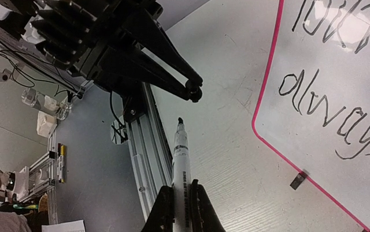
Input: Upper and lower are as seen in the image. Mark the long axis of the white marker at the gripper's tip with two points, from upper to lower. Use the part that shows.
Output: (181, 117) and (182, 231)
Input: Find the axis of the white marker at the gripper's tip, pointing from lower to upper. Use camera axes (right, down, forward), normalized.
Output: x=-0.02, y=-0.59, z=0.80
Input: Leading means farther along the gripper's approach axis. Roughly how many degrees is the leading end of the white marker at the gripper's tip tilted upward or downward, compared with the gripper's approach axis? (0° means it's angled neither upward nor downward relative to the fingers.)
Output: upward by 4°
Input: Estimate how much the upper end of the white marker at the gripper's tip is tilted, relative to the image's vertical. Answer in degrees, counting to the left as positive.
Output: 0
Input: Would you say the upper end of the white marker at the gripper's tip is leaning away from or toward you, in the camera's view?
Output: away from me
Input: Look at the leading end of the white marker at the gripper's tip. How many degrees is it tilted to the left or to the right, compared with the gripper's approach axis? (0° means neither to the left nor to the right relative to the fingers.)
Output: 0°
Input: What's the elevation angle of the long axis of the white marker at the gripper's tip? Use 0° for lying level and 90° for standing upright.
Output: 26°
